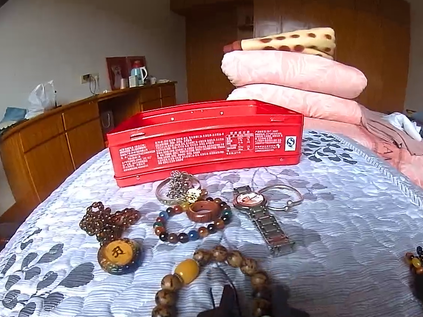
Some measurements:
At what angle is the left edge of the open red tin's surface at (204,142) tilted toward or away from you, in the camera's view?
6° toward.

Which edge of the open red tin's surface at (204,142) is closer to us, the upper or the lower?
Upper.

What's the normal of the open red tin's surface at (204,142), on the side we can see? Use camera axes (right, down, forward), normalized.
(0.13, 0.30, -0.95)

